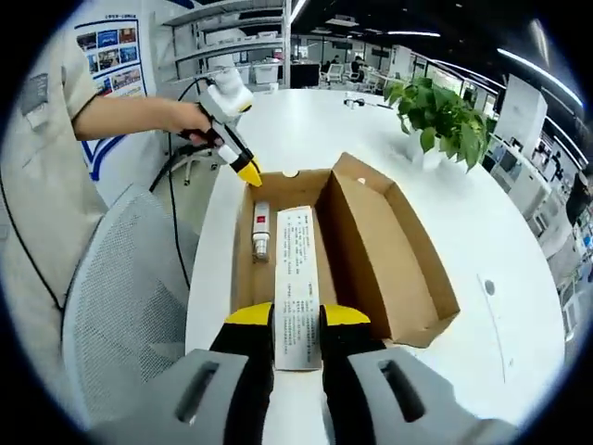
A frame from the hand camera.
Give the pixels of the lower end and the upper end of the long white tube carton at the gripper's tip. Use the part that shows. (x=297, y=371) and (x=297, y=206)
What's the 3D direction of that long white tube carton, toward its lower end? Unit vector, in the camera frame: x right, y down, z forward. x=0.00, y=0.84, z=-0.54
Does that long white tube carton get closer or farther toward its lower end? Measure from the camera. closer
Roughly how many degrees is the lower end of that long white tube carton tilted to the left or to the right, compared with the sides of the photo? 0°
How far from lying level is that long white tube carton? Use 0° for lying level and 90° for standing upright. 8°
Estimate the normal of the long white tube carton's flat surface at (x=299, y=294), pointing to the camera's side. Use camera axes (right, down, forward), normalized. x=-0.15, y=-0.53, z=-0.83
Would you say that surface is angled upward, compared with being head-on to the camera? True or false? true
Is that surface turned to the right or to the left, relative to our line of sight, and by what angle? left by 8°
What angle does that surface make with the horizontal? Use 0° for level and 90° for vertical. 12°
